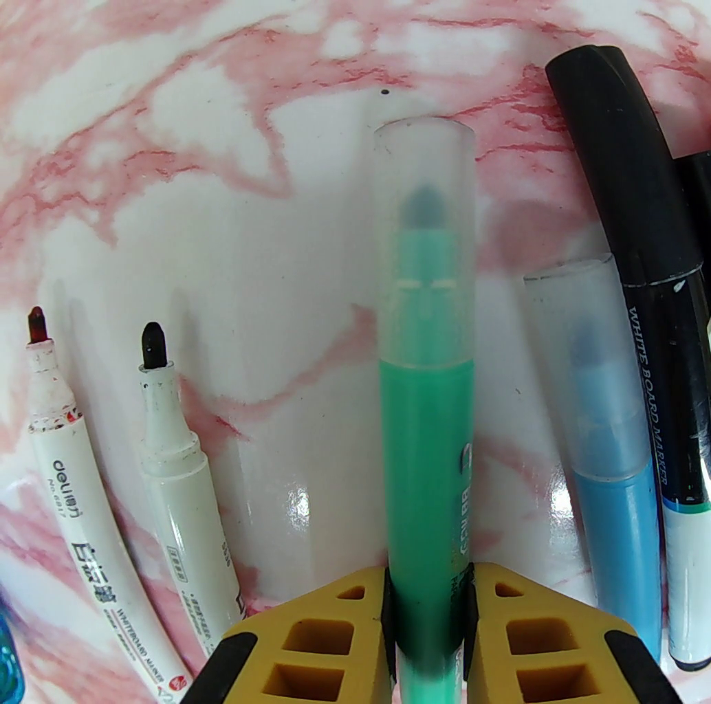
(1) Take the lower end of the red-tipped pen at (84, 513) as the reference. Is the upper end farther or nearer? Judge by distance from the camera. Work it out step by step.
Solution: Ends: upper (36, 307); lower (182, 700)
Axis, lower to upper (right, down, forward): (-0.10, -0.98, -0.18)
Result: nearer
